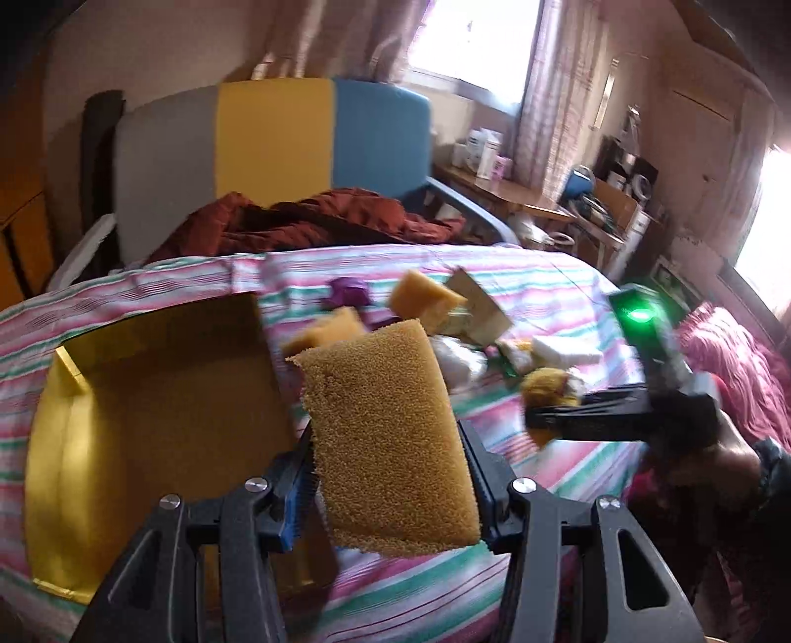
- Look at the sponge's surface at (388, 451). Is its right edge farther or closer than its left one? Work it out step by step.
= Normal (right, down, forward): (-0.16, -0.52, -0.84)
Result: closer
